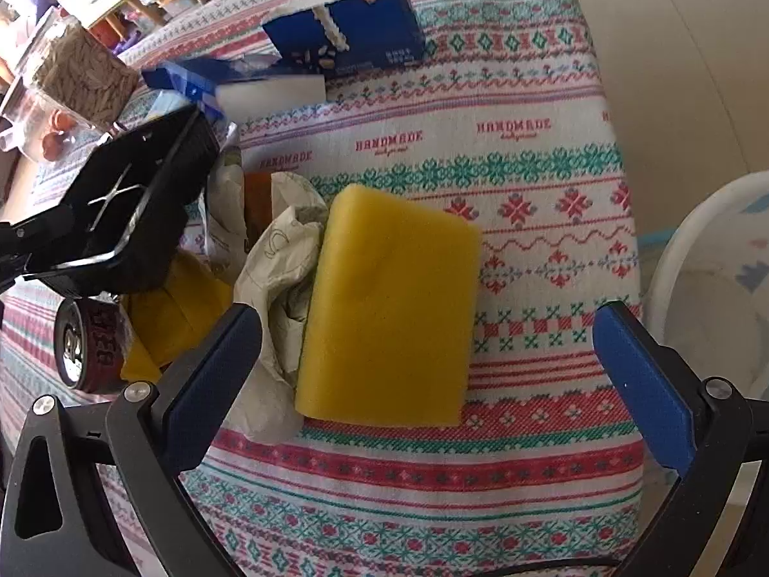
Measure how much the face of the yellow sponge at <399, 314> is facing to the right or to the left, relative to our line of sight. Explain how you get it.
Normal (right, down, forward): (0.32, -0.04, -0.95)
Result: 21 deg to the right.

